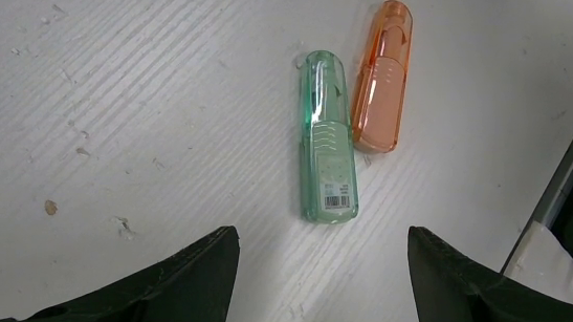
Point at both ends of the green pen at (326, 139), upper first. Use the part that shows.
(321, 50) and (331, 223)
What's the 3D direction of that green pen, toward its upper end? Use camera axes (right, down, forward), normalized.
(-0.04, -0.99, 0.16)
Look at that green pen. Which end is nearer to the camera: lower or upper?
the lower end
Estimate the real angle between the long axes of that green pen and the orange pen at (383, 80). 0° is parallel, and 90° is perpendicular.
16°
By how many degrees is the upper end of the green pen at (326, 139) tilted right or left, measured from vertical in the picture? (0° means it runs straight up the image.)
left by 3°
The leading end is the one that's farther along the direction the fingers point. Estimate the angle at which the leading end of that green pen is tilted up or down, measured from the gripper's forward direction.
up by 35°
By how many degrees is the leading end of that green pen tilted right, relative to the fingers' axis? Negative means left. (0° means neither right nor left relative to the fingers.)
-4
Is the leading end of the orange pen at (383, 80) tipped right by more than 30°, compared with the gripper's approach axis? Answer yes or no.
no
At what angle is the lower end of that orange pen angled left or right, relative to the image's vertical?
left by 11°
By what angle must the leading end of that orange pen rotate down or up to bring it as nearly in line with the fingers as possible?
turn it down by 29°
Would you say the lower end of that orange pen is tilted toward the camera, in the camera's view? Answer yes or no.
yes
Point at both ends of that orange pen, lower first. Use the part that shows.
(369, 152) and (398, 1)
